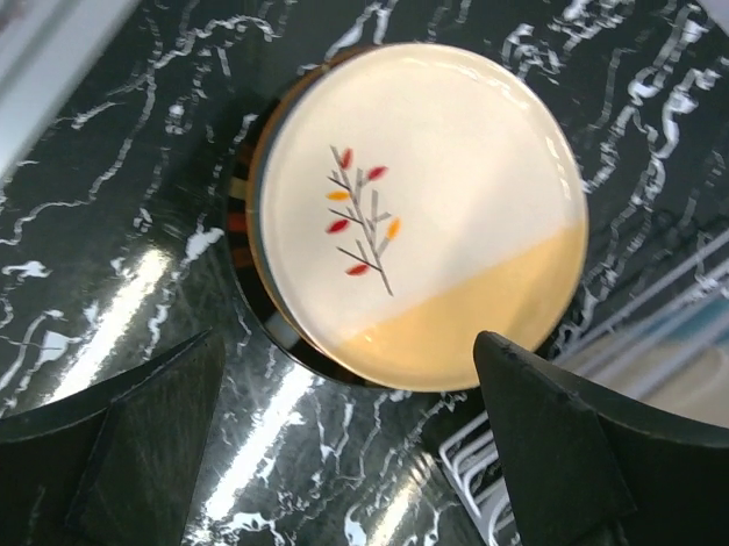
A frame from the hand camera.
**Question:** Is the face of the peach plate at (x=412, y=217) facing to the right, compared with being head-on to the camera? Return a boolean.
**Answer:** true

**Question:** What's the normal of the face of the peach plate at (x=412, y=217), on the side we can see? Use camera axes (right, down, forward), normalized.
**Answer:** (0.25, 0.03, -0.97)

